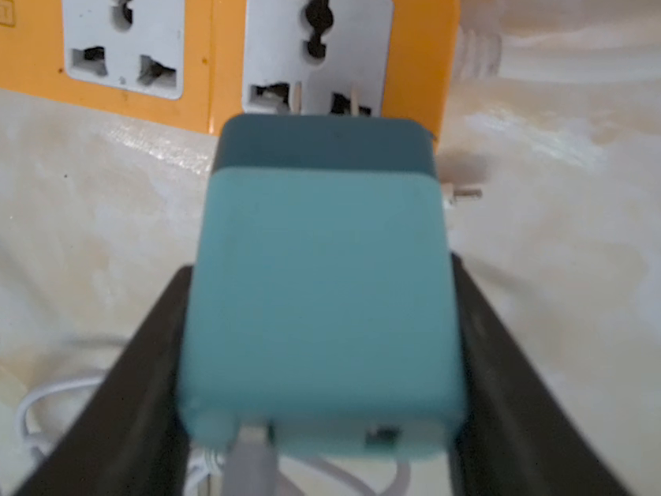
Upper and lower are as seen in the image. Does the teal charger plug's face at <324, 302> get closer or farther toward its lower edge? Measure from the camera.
closer
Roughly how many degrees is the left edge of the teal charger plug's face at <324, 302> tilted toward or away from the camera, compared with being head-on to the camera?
toward by 5 degrees
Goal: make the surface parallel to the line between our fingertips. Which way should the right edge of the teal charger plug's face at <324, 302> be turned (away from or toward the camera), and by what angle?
turn it toward the camera by 4 degrees
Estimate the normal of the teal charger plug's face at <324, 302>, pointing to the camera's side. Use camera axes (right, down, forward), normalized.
x=0.09, y=-0.29, z=-0.95
